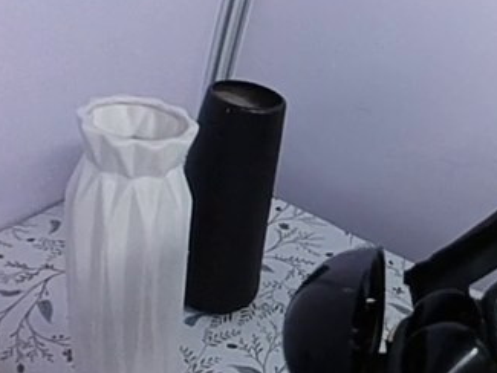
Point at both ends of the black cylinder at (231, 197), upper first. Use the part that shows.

(245, 82) and (223, 314)

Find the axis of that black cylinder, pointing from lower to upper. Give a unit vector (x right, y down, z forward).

(0.11, -0.90, -0.43)

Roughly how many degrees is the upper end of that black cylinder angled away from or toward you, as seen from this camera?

toward me by 28°

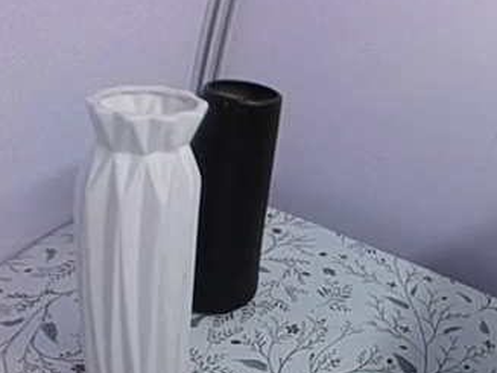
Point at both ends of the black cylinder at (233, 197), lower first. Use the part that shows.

(229, 312) and (244, 82)

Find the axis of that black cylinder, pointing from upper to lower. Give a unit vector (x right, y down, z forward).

(-0.06, 0.92, 0.37)

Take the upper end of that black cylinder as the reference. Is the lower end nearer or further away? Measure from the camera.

further away

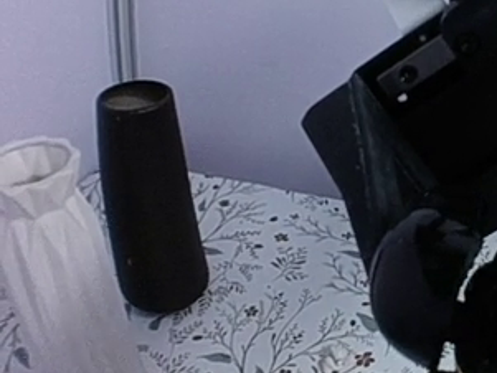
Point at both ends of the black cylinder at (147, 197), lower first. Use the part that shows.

(173, 311) and (132, 81)

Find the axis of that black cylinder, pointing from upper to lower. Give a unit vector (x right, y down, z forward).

(0.07, 0.87, 0.48)

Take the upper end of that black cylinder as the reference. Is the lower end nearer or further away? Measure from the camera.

further away

